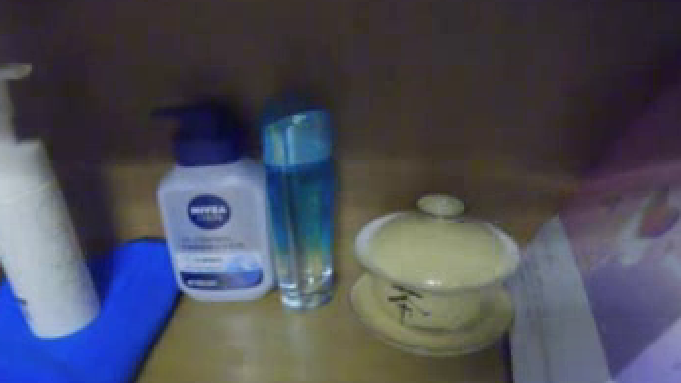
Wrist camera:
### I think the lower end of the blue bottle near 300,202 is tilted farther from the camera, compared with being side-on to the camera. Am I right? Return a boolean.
true

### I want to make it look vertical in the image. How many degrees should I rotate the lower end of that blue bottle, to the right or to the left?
turn it left by 2 degrees

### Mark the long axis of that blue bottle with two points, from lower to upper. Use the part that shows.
305,308 and 296,97

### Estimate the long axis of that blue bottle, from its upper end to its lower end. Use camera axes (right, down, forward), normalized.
(-0.01, 0.89, 0.45)

